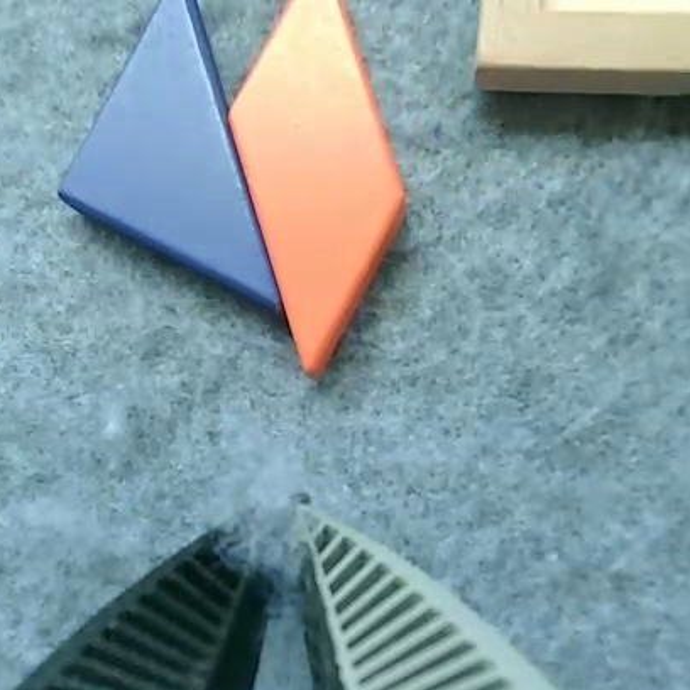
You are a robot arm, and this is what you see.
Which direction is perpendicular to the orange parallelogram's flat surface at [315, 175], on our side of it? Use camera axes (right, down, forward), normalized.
[-0.10, -0.14, -0.99]
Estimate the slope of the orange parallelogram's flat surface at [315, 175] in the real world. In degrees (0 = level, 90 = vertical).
1°
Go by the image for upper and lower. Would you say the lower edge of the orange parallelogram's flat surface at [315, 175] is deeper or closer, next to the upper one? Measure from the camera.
closer
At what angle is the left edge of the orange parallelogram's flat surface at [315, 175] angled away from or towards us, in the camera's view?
9° away
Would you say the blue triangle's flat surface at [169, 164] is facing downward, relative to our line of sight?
no
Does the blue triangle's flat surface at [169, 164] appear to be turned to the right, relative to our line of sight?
no
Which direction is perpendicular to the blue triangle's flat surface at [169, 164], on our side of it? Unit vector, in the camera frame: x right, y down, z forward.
[-0.12, -0.16, -0.98]
